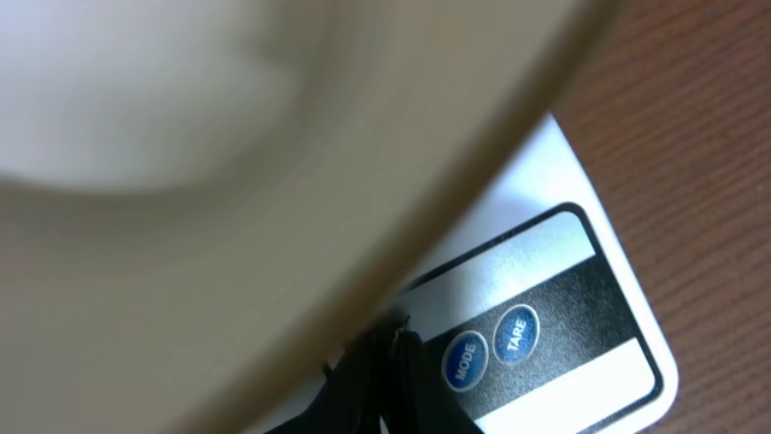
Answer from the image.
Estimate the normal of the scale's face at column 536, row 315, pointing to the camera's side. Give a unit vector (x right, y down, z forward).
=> (0.01, 0.00, -1.00)
